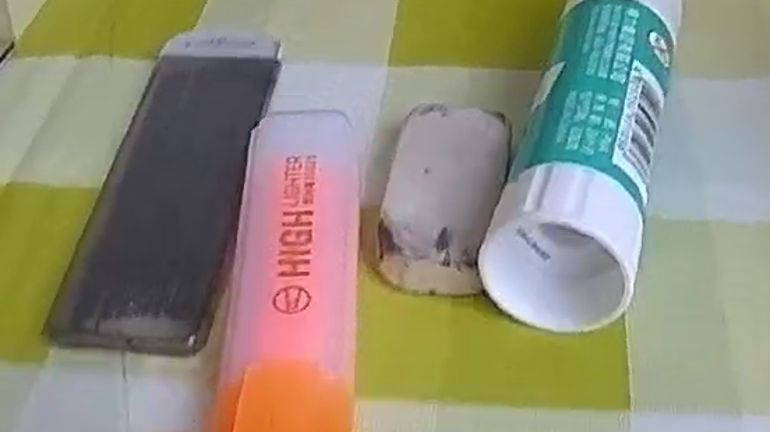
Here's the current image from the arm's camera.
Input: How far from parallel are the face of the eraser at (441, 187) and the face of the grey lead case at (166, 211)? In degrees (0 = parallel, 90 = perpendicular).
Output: 1 degree
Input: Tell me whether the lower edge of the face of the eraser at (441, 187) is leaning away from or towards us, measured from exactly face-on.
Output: towards us
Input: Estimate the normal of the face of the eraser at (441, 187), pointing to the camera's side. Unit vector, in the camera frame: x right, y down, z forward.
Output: [-0.02, -0.75, -0.66]
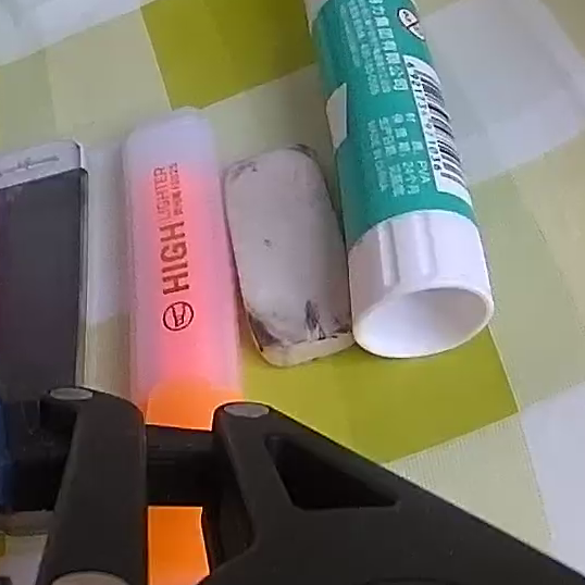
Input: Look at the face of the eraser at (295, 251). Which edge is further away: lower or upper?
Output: the upper edge
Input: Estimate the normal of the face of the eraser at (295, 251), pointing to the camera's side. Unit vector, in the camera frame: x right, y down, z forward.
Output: [-0.16, -0.49, -0.86]
